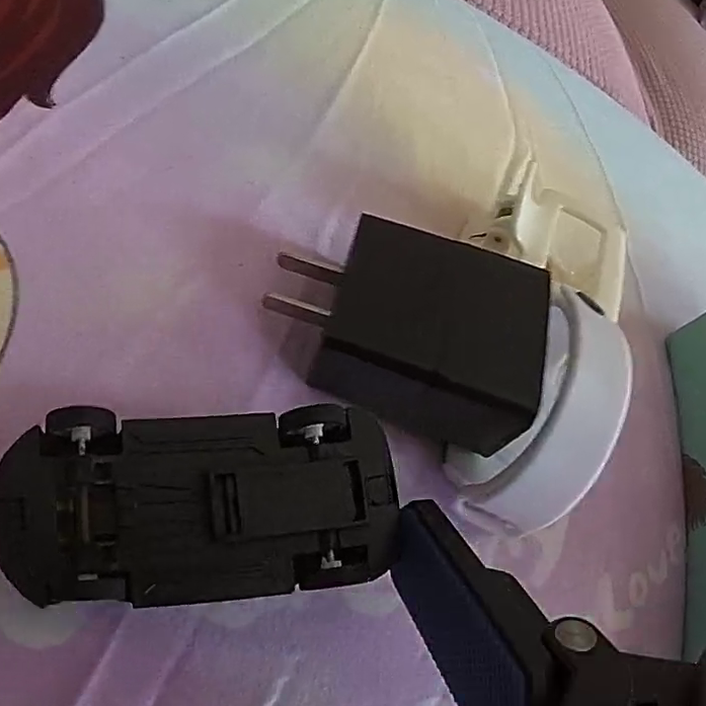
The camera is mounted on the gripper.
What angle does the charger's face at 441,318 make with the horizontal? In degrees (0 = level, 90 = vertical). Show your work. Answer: Normal (right, down, forward): [0.20, -0.42, -0.89]
Up: [0.48, -0.37, -0.80]
Result: 17 deg
